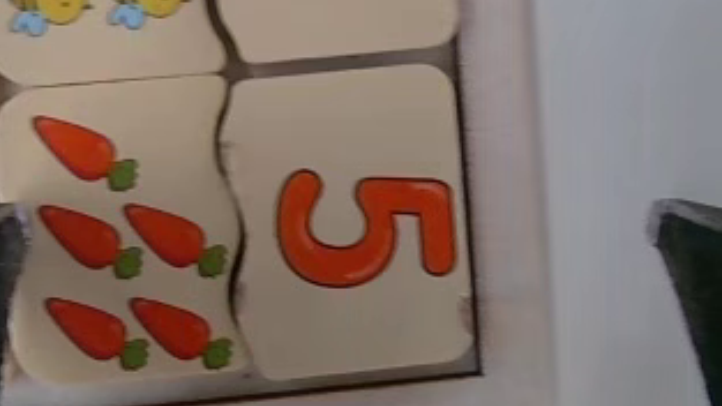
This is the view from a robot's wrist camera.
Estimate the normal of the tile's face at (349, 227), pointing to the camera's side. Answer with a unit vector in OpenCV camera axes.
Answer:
x=0.17, y=0.13, z=-0.98
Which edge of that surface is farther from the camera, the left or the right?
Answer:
the right edge
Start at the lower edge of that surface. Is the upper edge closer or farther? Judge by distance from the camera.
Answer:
closer
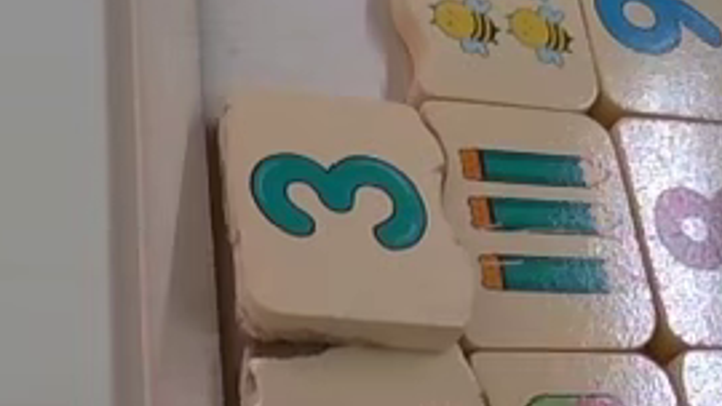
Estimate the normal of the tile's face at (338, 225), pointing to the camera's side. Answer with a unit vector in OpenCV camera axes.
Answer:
x=0.28, y=-0.58, z=-0.77
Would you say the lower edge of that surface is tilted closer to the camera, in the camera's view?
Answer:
yes
